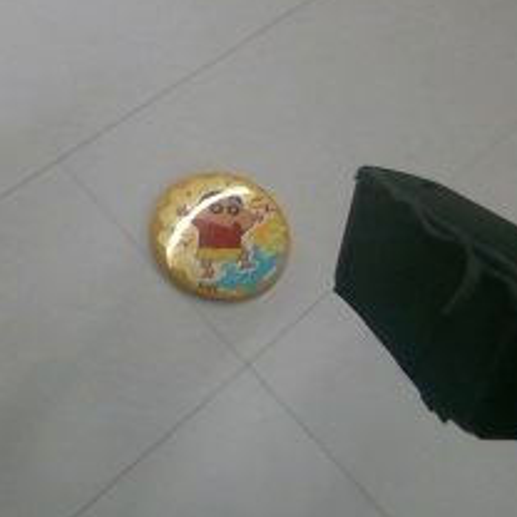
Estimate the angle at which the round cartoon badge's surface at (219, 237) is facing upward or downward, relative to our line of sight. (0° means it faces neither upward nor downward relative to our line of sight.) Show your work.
Normal (right, down, forward): [0.25, -0.37, -0.90]
Result: Up by 24 degrees

